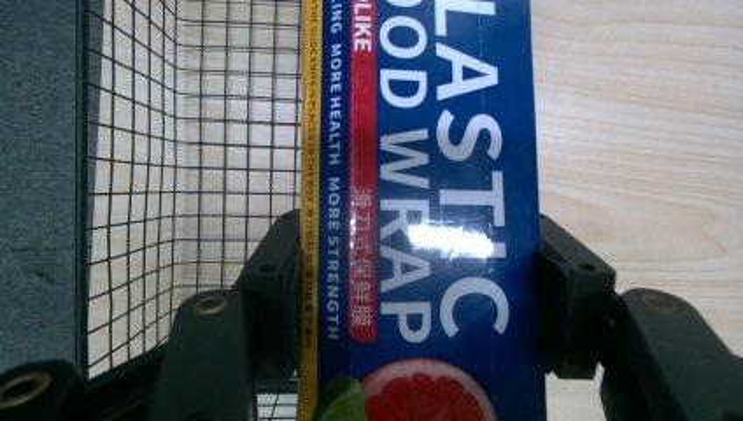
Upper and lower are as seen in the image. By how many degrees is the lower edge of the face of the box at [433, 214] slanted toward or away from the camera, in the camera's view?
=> 6° toward the camera
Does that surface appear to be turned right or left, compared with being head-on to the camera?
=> right
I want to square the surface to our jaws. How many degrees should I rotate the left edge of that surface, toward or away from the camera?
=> turn it 5° away from the camera
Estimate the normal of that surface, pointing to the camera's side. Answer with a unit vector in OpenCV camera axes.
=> [0.08, -0.12, -0.99]
